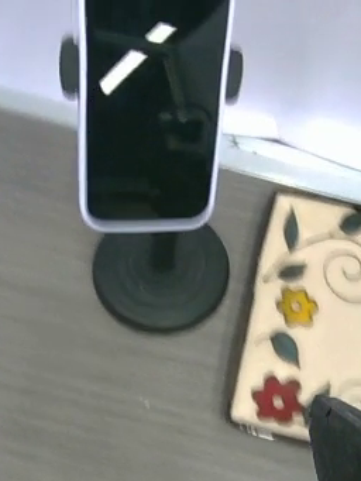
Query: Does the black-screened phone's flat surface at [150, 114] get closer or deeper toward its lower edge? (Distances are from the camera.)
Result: Deeper.
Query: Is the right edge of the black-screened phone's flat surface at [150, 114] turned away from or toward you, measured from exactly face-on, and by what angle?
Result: 8 degrees away.
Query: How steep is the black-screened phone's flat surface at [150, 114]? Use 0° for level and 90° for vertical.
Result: 55 degrees.
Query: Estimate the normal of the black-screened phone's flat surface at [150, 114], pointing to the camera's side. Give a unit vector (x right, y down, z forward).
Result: (0.18, 0.43, -0.88)
